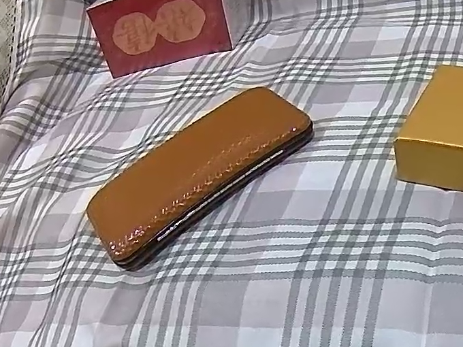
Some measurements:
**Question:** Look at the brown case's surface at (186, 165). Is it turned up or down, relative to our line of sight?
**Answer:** up

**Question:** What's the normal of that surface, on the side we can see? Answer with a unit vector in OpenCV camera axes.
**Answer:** x=-0.30, y=-0.70, z=-0.65

